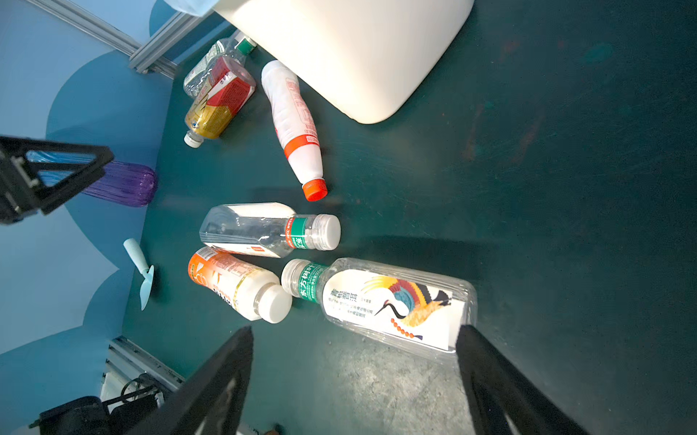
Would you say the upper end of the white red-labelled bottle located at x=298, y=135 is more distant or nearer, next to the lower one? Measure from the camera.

More distant.

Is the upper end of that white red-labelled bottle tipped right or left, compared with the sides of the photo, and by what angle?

Left by 19 degrees.

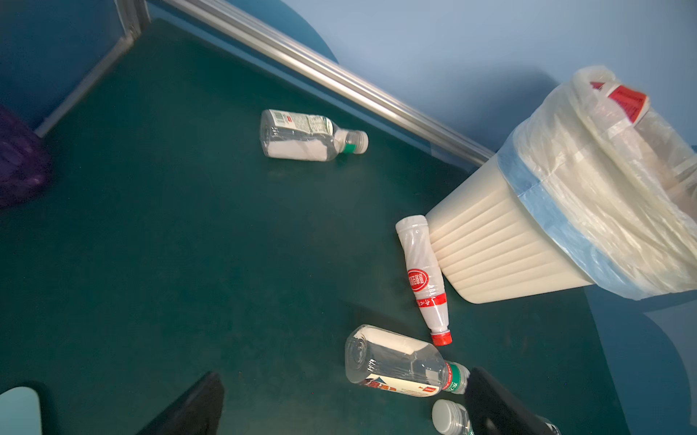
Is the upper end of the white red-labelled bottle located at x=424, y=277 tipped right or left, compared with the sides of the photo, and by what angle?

Left by 16 degrees.

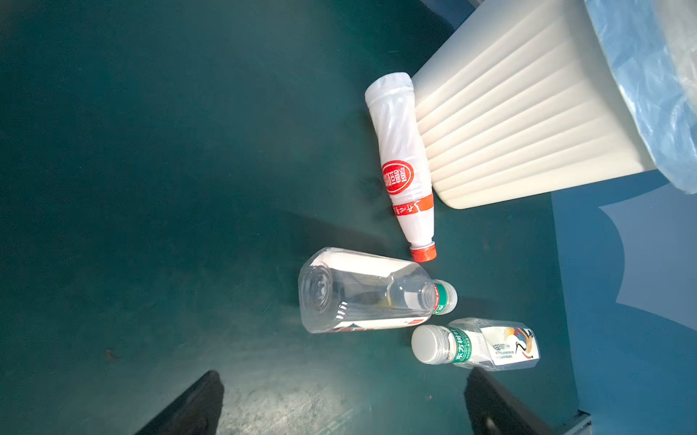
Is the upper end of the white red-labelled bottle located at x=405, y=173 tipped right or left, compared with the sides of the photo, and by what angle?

Left by 13 degrees.

